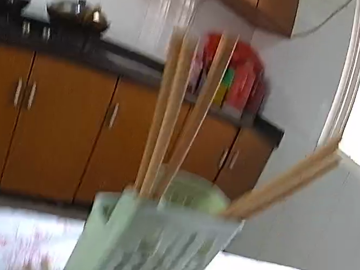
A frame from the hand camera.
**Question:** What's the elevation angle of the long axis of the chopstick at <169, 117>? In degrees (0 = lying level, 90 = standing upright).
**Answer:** 61°.

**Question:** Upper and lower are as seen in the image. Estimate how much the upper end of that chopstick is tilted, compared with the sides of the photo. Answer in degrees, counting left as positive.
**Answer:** -16

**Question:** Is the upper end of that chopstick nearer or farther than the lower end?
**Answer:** Nearer.

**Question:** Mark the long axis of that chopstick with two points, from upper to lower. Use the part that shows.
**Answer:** <189, 35> and <142, 198>

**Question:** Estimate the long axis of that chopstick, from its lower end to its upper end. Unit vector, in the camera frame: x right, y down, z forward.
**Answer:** x=0.29, y=-0.73, z=-0.62

